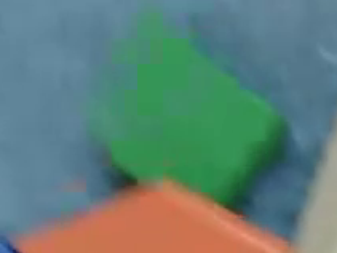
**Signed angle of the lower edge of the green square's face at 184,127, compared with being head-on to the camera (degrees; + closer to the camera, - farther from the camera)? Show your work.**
Normal (right, down, forward): x=-0.44, y=-0.24, z=-0.87
Result: 15

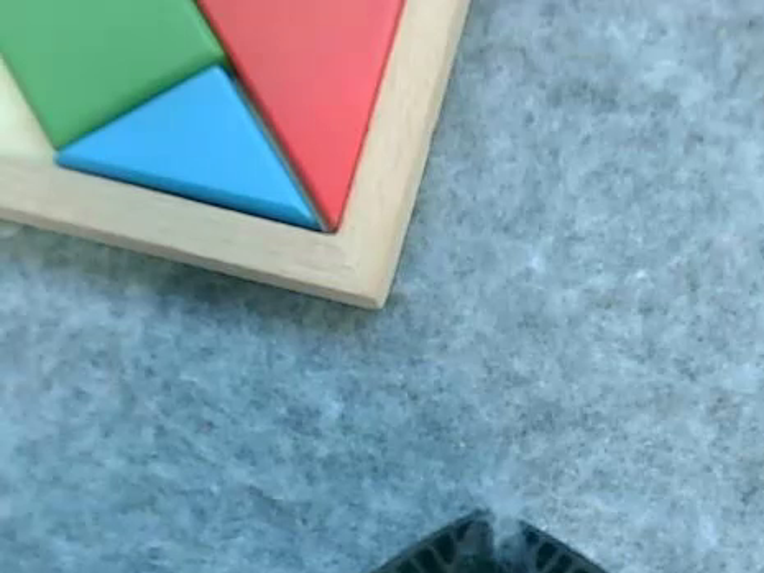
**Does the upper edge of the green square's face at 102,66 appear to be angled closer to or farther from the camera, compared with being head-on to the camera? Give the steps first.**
Normal (right, down, forward): x=-0.15, y=-0.22, z=-0.96
Result: Farther from the camera

